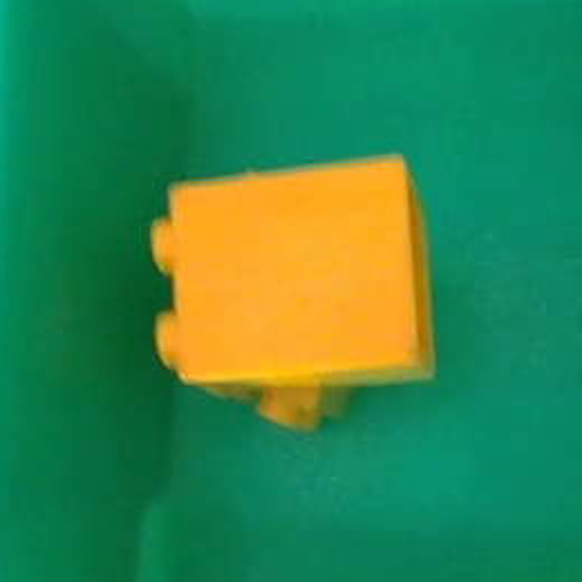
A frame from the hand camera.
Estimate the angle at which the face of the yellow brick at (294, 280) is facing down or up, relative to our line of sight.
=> up by 11 degrees
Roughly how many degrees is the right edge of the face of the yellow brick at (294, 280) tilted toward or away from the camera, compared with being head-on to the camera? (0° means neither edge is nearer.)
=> toward by 14 degrees
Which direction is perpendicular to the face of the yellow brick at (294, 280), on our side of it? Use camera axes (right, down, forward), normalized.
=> [-0.24, -0.17, -0.96]
